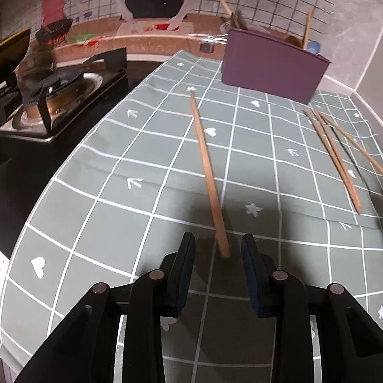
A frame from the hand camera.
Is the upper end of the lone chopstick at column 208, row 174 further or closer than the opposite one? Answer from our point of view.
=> further
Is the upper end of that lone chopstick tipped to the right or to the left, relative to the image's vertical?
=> to the left
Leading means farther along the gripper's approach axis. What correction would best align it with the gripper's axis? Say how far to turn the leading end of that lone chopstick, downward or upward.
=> turn it downward by 38 deg
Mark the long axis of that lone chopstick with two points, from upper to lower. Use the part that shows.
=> column 191, row 91 and column 226, row 258
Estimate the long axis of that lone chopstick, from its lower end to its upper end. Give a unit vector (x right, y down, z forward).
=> (-0.11, -0.80, 0.59)
